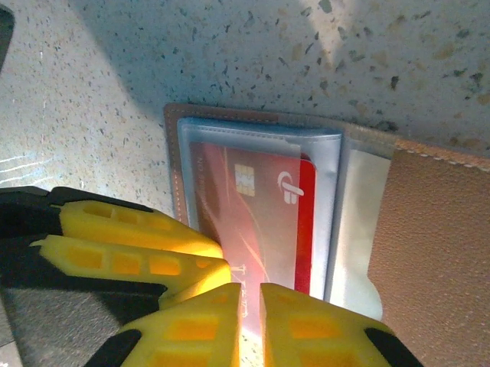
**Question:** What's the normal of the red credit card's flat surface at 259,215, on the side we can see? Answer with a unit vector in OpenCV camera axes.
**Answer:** (-0.61, 0.32, -0.72)

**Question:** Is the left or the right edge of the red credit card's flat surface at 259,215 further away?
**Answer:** left

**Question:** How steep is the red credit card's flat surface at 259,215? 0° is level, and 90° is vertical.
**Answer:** 0°

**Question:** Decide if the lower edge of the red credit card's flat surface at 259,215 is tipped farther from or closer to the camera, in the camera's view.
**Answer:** farther

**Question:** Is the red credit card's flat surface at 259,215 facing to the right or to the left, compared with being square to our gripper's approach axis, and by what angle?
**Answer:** 37° left

